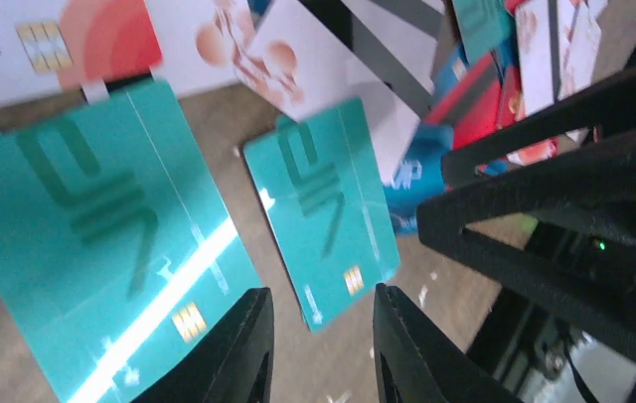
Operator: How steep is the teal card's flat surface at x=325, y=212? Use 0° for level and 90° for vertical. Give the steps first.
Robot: Normal (right, down, forward): (0.56, 0.23, -0.79)
Up: (0.58, 0.21, -0.79)
Result: 2°
